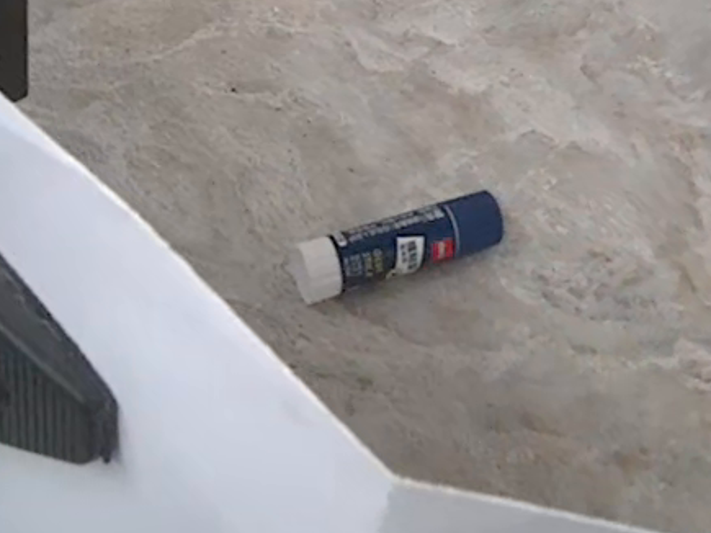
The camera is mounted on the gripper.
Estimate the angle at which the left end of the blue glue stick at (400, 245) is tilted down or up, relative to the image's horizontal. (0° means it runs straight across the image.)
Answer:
Down by 16 deg.
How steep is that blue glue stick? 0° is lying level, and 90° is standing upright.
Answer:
0 deg.
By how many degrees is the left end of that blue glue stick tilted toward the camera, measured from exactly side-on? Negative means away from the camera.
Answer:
20
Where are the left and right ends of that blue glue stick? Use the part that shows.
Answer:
(295, 275) and (502, 215)
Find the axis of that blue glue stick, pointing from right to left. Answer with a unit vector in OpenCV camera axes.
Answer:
(-0.92, 0.24, -0.30)
